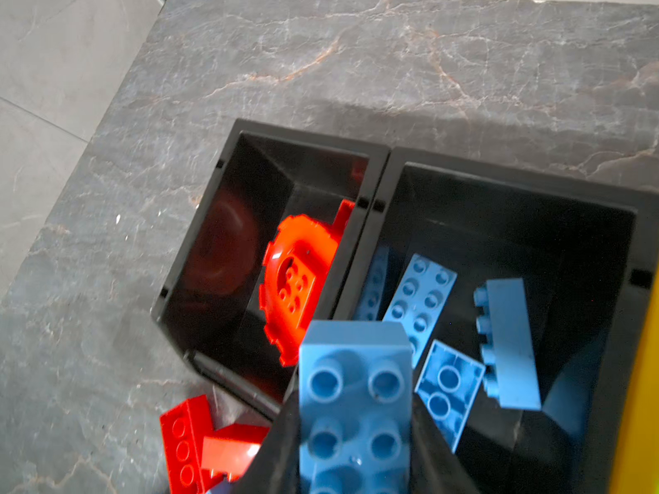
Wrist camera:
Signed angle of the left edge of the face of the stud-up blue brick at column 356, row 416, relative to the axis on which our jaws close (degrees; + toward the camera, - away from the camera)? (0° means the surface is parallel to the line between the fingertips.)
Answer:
-1
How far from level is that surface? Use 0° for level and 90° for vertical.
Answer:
24 degrees
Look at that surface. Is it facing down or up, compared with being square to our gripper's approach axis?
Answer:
Up
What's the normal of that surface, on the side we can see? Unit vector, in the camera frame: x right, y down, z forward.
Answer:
x=-0.11, y=0.03, z=-0.99
